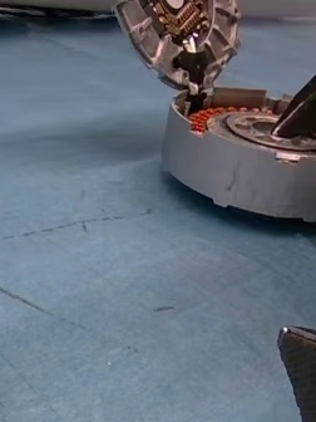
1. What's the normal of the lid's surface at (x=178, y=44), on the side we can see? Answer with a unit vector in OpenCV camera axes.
x=0.28, y=0.00, z=-0.96
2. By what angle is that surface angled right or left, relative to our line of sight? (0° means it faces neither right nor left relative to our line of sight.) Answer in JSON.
{"direction": "right", "degrees": 19}
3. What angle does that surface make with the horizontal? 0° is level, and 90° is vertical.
63 degrees
